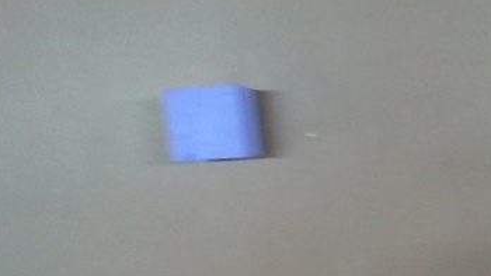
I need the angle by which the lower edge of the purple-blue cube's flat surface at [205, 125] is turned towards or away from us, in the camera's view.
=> away by 1°
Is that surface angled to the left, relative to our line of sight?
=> yes
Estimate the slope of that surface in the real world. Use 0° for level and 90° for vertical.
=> 1°
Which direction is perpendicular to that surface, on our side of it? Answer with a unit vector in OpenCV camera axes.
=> x=-0.22, y=0.04, z=-0.97
